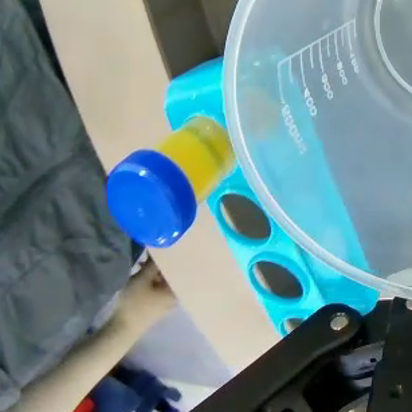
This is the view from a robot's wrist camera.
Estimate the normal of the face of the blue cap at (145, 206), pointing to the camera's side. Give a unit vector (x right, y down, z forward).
x=-0.42, y=0.45, z=-0.79
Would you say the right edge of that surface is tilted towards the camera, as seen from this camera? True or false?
true
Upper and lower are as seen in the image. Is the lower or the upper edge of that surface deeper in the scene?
lower
